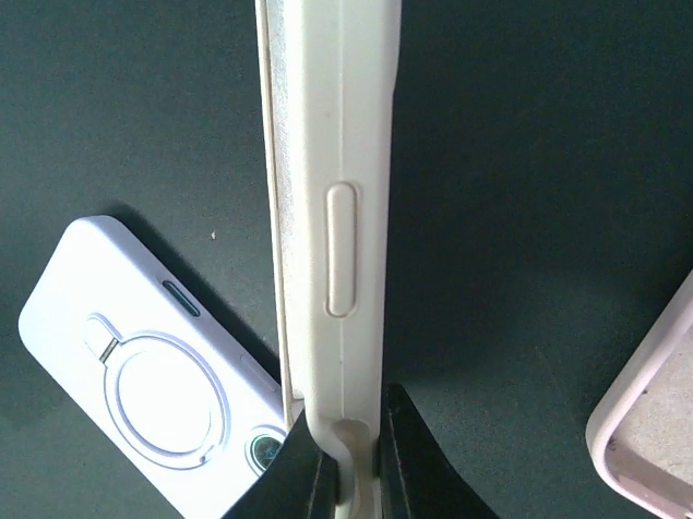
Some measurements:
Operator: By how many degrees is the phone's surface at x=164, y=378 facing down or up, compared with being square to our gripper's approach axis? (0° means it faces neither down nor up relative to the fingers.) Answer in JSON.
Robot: {"direction": "up", "degrees": 17}
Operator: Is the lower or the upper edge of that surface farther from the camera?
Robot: The lower edge.
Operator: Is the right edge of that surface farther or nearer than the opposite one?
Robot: Nearer.
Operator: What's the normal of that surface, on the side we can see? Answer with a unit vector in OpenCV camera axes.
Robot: x=-0.30, y=0.16, z=-0.94
